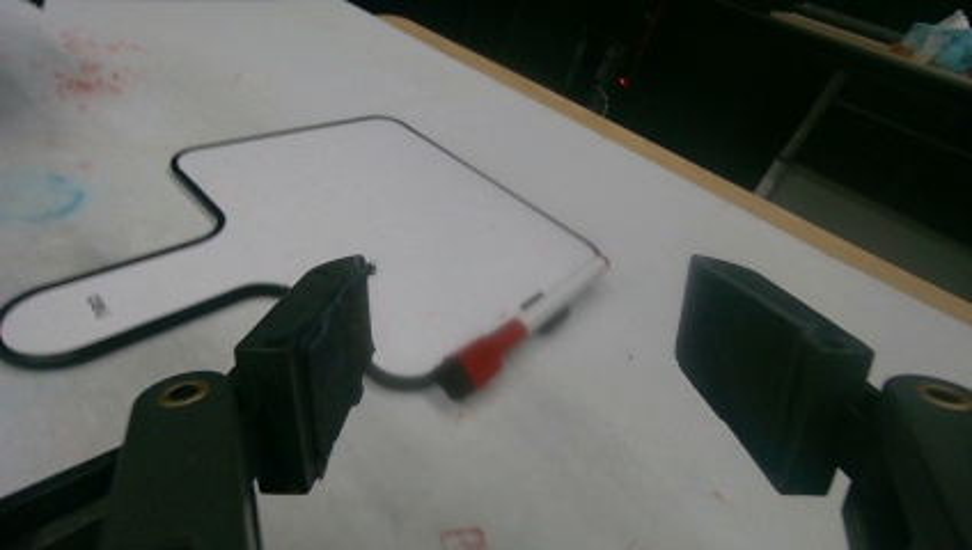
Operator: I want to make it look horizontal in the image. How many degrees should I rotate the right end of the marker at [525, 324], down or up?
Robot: Turn it 38° down.
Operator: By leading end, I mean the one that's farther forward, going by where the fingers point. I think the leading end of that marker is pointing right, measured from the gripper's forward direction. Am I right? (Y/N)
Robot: Y
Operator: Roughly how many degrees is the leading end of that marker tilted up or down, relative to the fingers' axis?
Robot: 7° up.
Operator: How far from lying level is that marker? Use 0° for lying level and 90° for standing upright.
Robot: 4°.
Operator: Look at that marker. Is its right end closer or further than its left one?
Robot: Further.
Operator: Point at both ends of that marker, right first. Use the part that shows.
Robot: [607, 258] and [442, 389]
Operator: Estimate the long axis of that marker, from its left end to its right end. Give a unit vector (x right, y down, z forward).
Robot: x=0.58, y=-0.34, z=0.74
